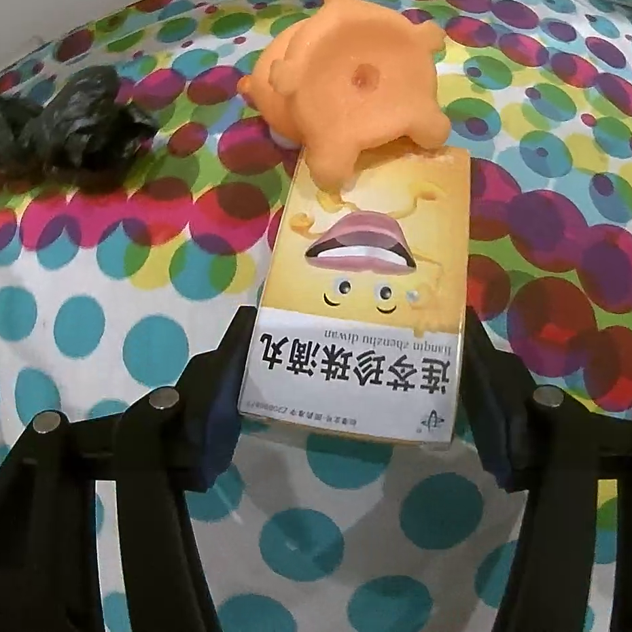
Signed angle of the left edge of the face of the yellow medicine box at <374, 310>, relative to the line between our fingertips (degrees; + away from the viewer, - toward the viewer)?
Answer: 1
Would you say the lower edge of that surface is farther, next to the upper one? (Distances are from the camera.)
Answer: No
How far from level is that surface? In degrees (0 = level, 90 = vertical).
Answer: 2 degrees
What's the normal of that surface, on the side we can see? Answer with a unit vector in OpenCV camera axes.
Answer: [-0.08, -0.23, -0.97]
